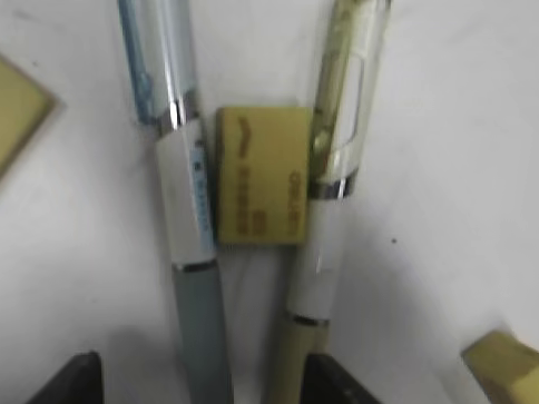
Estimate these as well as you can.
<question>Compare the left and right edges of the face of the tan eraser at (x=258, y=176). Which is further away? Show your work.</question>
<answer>Normal (right, down, forward): (0.25, 0.02, -0.97)
Result: The right edge</answer>
